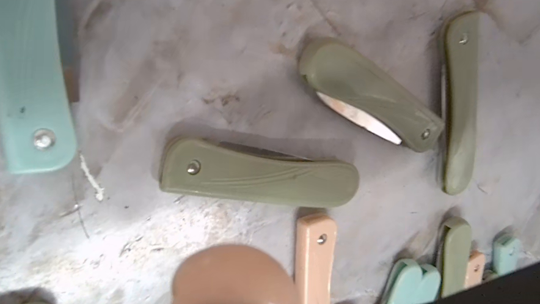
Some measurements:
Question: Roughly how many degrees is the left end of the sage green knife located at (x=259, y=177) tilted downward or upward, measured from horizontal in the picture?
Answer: Up by 9°.

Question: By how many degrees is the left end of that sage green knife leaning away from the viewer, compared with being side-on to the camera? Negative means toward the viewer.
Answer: -34

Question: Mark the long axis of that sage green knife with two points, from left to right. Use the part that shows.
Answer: (x=162, y=162) and (x=357, y=192)

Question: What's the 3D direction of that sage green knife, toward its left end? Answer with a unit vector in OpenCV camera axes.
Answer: [-0.83, -0.15, -0.54]

